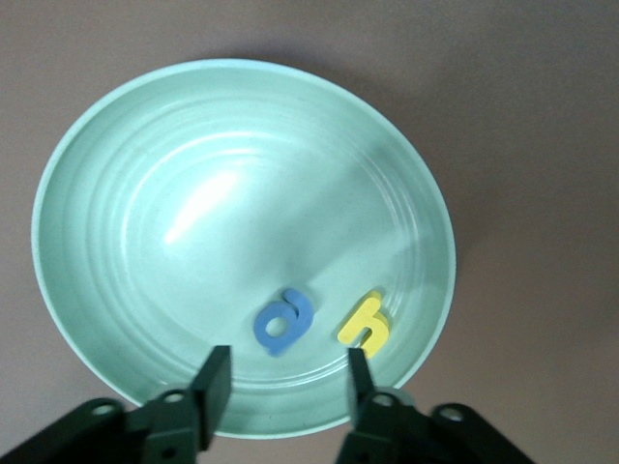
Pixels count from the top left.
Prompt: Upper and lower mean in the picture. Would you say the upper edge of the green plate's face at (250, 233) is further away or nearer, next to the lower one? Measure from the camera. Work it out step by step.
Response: Normal (right, down, forward): x=-0.02, y=0.36, z=-0.93
Result: nearer

